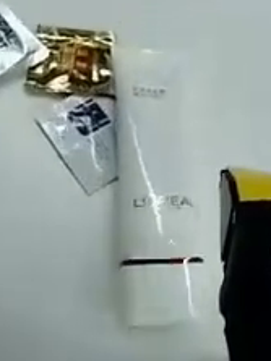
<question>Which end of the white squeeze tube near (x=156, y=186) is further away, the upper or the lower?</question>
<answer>Upper</answer>
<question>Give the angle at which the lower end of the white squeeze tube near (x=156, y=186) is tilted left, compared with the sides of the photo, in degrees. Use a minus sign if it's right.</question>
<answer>-5</answer>
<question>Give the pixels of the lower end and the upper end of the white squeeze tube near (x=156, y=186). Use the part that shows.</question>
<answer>(x=164, y=324) and (x=142, y=45)</answer>
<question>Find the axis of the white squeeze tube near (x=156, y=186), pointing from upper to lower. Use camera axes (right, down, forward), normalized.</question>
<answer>[0.05, 0.89, -0.46]</answer>
